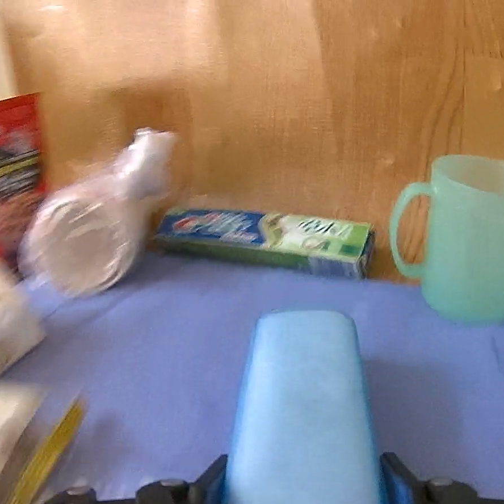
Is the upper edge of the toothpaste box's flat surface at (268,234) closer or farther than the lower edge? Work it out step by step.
Normal (right, down, forward): (-0.20, -0.77, -0.60)
Result: Farther.
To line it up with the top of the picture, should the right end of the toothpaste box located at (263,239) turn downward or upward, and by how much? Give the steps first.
Ends: right (371,255); left (155,228)
Result: Turn it 7° up.
